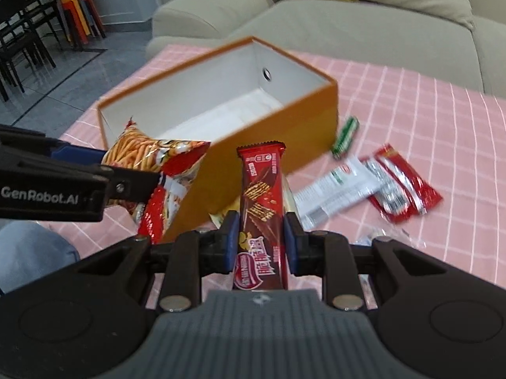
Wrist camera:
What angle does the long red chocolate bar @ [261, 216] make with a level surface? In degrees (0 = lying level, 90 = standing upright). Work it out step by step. Ends: lower [260, 290]; upper [262, 141]
Axis, upper to lower (right, down, forward): (-0.03, 0.76, -0.65)
Up: (-0.16, -0.60, -0.79)
Result: 4°.
